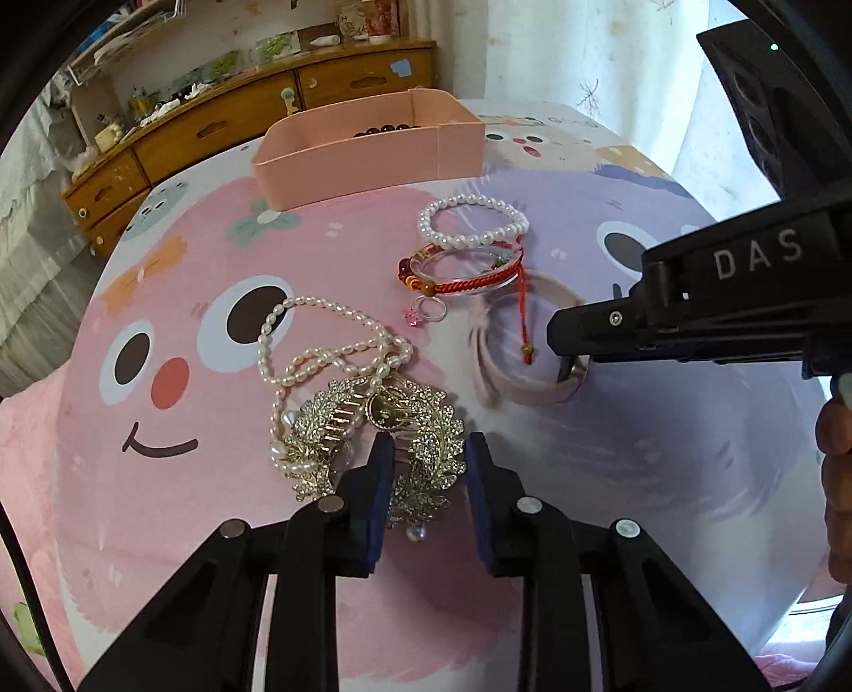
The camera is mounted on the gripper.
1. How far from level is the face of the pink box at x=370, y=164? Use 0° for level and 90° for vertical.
89 deg
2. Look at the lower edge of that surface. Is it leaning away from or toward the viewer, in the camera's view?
Away
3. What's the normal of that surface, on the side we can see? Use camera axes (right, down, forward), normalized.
(0.20, 0.84, -0.50)
